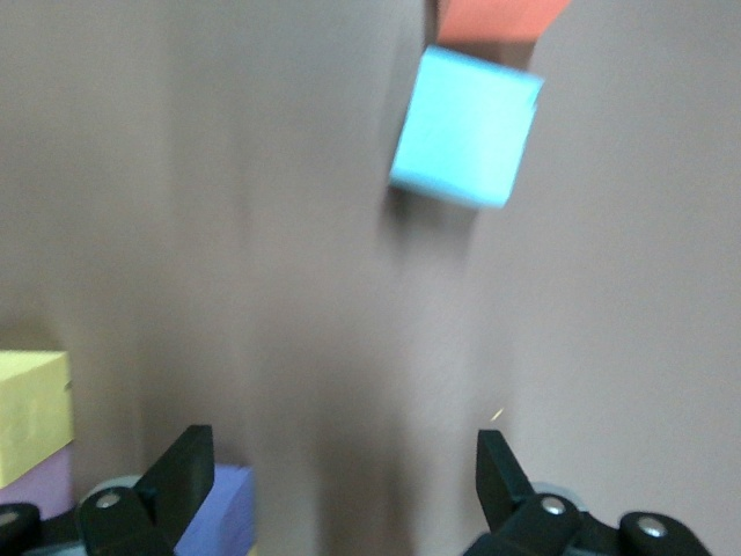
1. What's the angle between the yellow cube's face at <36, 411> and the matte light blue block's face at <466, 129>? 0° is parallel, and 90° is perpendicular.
90°
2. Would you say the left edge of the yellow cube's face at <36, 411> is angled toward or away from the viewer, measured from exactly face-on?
toward
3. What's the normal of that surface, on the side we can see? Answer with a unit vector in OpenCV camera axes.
x=1.00, y=0.04, z=-0.04
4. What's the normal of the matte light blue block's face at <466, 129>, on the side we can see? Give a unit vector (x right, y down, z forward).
x=-0.04, y=0.13, z=-0.99
